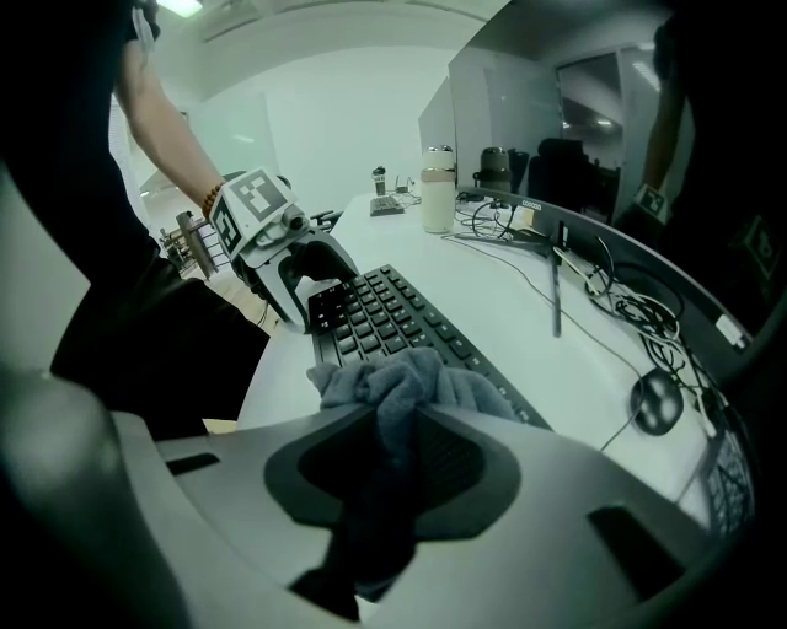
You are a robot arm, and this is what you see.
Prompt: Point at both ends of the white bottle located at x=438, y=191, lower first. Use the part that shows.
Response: x=436, y=233 and x=438, y=146

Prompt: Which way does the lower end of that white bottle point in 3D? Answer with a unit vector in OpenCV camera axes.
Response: x=0.07, y=0.74, z=0.67

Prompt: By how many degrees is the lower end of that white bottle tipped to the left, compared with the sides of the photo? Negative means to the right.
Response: 1

